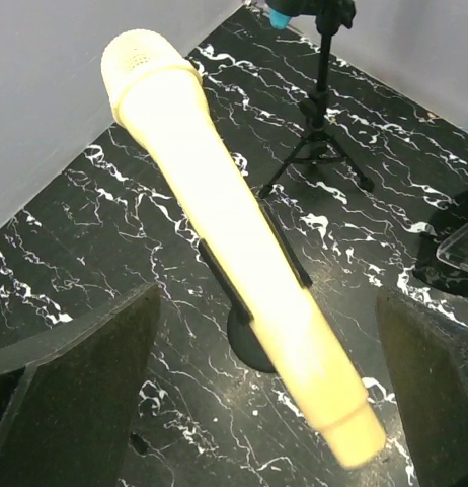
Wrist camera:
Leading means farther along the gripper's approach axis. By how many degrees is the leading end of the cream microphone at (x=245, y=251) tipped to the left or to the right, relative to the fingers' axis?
To the left by 35°

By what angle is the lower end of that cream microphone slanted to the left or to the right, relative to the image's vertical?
To the right by 30°

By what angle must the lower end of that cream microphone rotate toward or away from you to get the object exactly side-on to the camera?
Turn it away from me by 14°

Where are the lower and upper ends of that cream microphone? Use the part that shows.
(x=369, y=460) and (x=119, y=35)

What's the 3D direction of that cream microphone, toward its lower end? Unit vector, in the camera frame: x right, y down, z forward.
(0.49, 0.85, -0.20)

